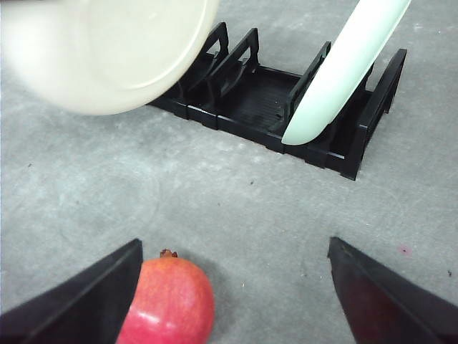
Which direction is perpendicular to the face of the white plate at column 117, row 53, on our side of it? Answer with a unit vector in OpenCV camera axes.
[0.67, 0.46, -0.58]
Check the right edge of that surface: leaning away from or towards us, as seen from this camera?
away
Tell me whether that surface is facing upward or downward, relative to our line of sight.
down
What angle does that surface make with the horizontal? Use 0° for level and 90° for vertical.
85 deg
